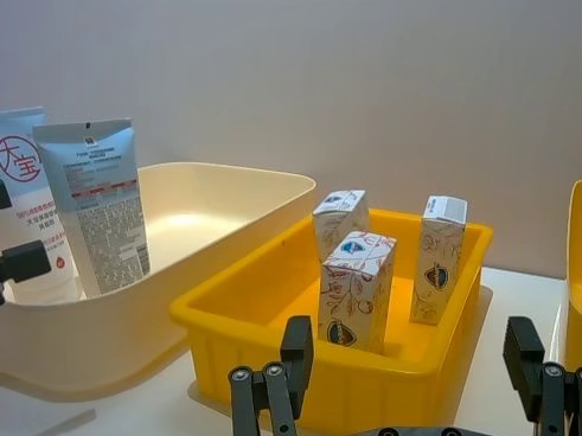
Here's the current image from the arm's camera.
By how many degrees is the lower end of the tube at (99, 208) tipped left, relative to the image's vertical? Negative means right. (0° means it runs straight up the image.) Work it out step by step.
Ends: lower (120, 290); upper (77, 122)
Result: -14
